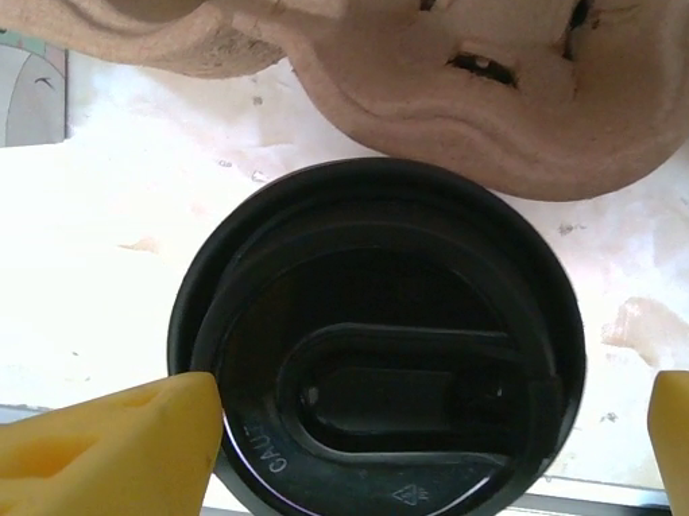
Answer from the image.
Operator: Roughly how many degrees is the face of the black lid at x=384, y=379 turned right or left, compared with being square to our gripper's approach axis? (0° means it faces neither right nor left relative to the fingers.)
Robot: left by 1°
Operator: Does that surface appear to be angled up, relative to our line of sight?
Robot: no
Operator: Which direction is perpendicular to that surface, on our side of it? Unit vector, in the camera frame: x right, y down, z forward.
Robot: (-0.17, 0.28, -0.94)
